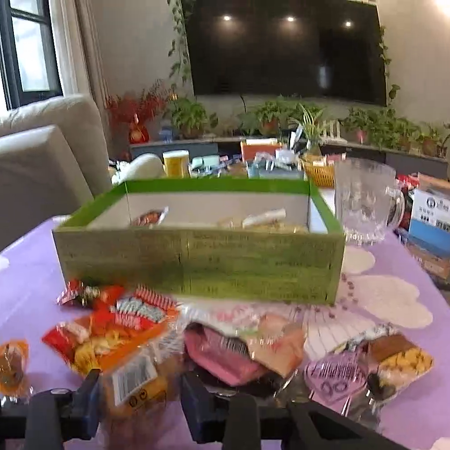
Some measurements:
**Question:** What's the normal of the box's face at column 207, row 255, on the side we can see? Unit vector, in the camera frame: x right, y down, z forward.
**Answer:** (-0.09, 0.35, -0.93)

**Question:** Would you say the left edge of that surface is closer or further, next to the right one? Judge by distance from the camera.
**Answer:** Further

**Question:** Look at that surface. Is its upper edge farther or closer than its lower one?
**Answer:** Closer

